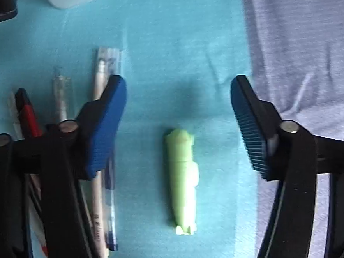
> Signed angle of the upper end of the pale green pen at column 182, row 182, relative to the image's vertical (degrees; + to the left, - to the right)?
4
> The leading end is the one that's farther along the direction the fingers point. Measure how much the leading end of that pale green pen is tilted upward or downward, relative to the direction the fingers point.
Up by 45 degrees
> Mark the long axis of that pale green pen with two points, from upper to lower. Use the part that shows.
column 178, row 128 and column 185, row 235
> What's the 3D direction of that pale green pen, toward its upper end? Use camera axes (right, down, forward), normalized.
(-0.05, -1.00, 0.07)
